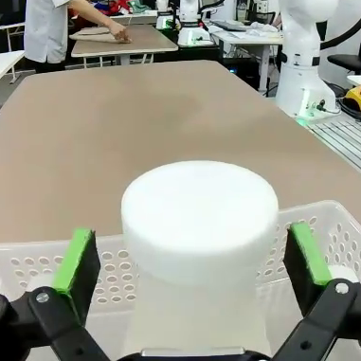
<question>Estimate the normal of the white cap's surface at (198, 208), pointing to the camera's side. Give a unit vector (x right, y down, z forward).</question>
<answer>x=-0.02, y=-0.82, z=-0.57</answer>
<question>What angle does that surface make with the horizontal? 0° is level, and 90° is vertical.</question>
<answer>3 deg.</answer>
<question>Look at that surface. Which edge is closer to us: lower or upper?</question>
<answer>Lower.</answer>
